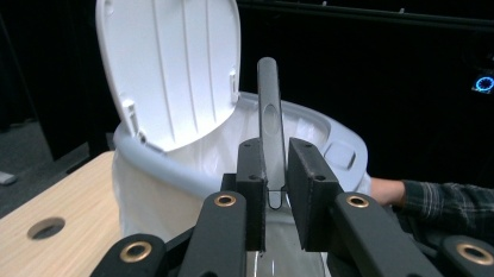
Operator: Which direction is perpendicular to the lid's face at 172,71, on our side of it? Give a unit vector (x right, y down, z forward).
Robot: x=0.87, y=0.19, z=-0.46
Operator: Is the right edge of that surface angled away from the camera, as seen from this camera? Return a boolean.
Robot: True
